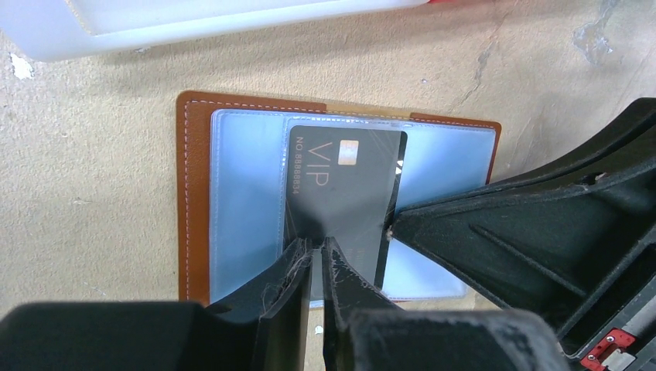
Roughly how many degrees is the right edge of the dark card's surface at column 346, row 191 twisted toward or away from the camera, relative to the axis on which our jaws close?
18° away from the camera
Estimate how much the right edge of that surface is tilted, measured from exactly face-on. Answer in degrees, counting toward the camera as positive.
-21
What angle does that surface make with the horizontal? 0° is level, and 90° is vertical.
4°
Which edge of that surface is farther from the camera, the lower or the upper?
The lower edge
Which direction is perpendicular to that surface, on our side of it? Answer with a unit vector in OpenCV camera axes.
[0.30, 0.23, -0.93]
